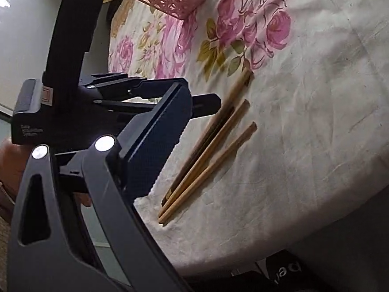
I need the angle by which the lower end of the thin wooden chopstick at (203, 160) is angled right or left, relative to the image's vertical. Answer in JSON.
{"direction": "left", "degrees": 38}
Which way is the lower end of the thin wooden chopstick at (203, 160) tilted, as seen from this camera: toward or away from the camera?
away
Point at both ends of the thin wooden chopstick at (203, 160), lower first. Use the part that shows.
(158, 217) and (248, 101)
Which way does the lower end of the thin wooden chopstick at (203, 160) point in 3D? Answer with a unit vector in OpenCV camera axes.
[-0.46, 0.63, 0.63]
